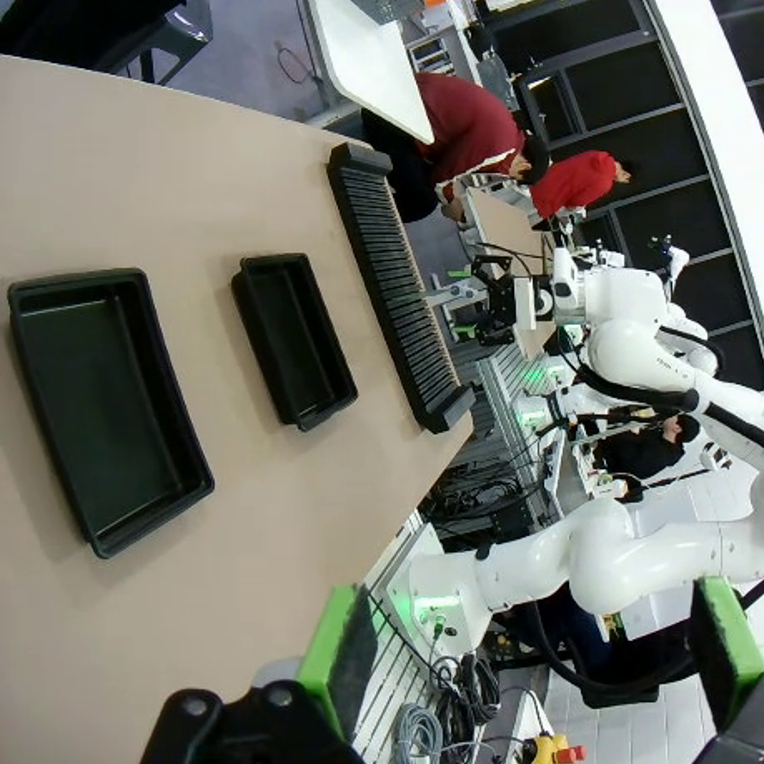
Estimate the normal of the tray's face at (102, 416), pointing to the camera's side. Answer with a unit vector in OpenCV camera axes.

(0.85, -0.28, -0.44)

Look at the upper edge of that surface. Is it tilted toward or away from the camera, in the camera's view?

away

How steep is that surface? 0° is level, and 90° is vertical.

1°

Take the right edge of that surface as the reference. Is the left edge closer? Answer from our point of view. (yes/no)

yes

